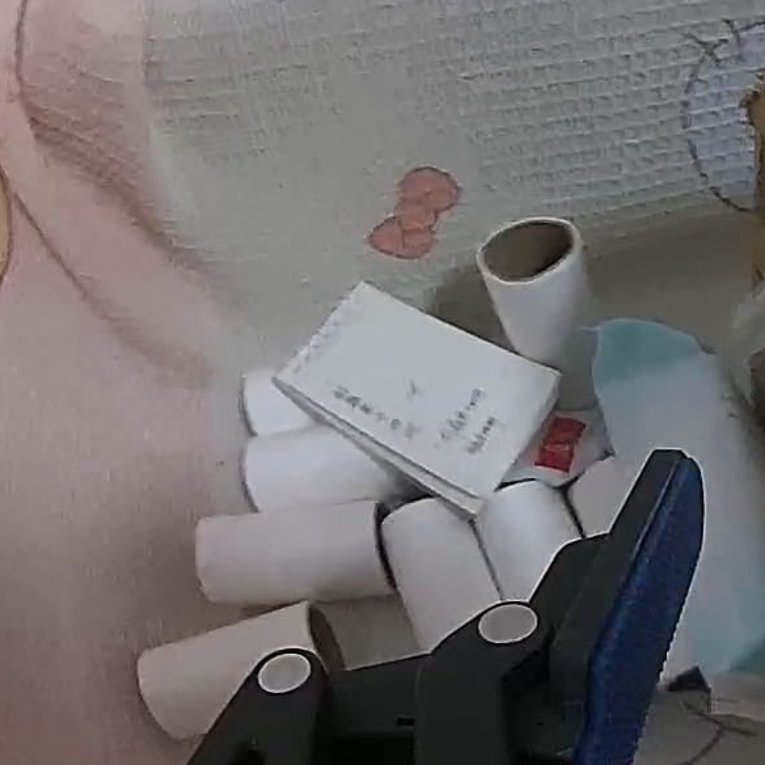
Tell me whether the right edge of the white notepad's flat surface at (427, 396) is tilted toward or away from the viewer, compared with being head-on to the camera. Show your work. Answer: Normal (right, down, forward): x=-0.28, y=-0.57, z=-0.77
Result: Toward the viewer.
